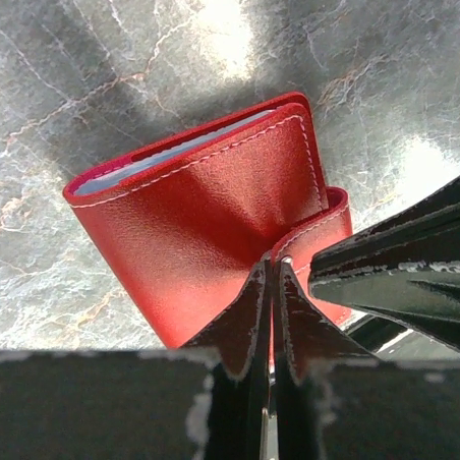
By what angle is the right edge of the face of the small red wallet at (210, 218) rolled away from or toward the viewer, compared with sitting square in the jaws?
21 degrees away from the viewer
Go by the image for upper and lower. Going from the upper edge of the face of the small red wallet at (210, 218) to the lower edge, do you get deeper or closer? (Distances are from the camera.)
Deeper
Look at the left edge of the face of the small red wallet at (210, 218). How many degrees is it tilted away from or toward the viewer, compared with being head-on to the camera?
16 degrees toward the viewer
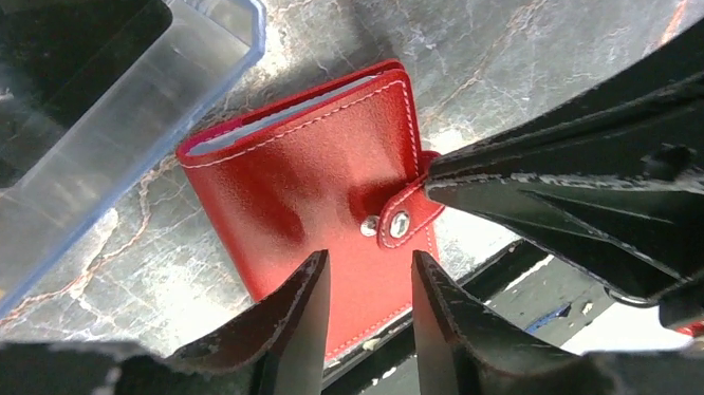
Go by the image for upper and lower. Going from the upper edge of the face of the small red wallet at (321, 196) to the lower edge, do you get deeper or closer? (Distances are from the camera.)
Deeper
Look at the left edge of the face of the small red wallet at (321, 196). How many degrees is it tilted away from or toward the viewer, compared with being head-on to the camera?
26 degrees toward the viewer
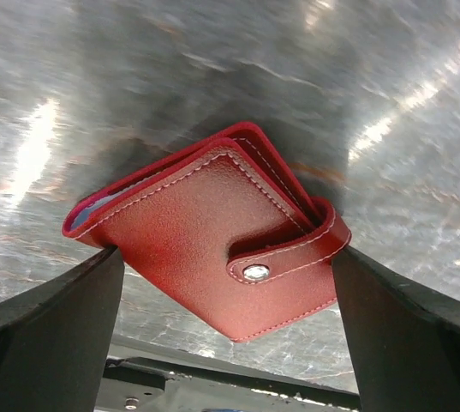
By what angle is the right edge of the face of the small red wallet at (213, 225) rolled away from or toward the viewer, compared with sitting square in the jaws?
1 degree toward the viewer
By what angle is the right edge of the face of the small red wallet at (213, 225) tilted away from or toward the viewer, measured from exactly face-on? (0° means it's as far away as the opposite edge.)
4 degrees toward the viewer
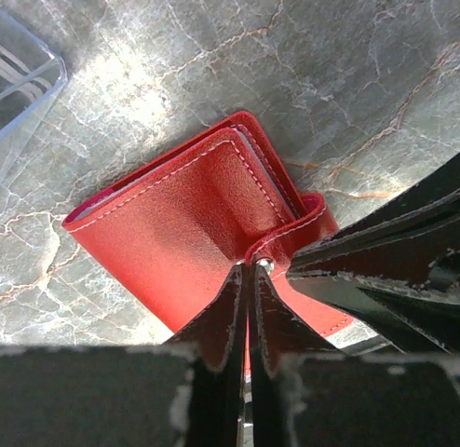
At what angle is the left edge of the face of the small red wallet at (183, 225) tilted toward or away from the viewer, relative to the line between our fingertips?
8 degrees toward the viewer
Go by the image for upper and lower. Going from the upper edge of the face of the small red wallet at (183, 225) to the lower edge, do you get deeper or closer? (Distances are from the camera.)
Deeper
